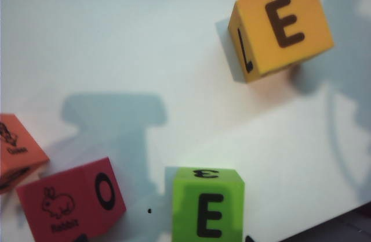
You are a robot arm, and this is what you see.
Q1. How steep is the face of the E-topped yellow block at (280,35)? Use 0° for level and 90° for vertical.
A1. 1°

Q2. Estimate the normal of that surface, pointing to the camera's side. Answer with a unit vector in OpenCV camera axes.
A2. [-0.06, -0.02, -1.00]

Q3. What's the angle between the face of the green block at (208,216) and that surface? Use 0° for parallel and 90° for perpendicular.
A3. 1°

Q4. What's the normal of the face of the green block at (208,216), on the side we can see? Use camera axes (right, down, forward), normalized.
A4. [-0.05, -0.03, -1.00]

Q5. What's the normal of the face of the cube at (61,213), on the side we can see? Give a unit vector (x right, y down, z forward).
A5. [-0.03, -0.03, -1.00]

